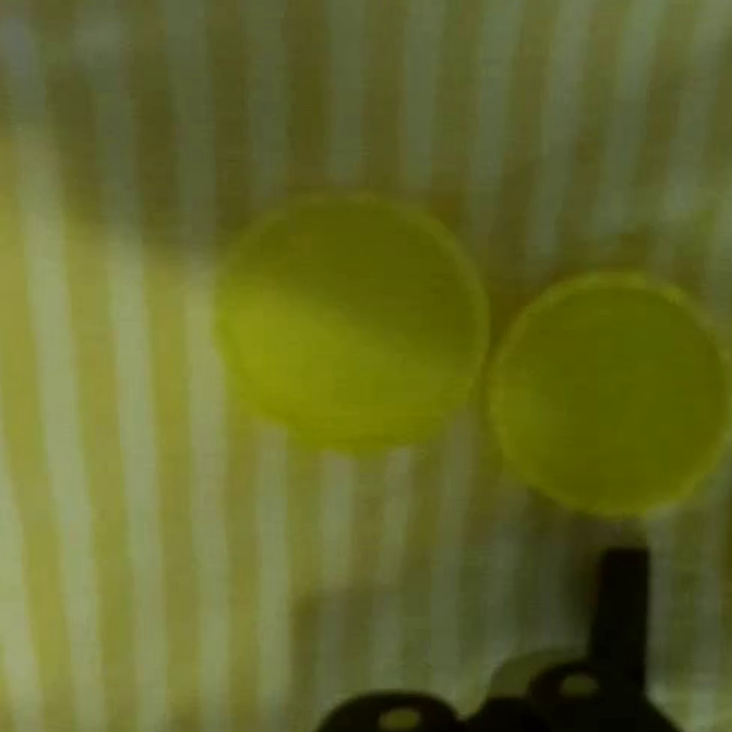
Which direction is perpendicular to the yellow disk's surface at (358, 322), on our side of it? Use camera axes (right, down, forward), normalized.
[-0.06, 0.27, -0.96]
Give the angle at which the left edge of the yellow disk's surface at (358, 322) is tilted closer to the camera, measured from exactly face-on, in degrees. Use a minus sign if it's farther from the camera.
-4
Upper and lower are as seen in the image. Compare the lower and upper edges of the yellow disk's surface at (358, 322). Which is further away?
Lower
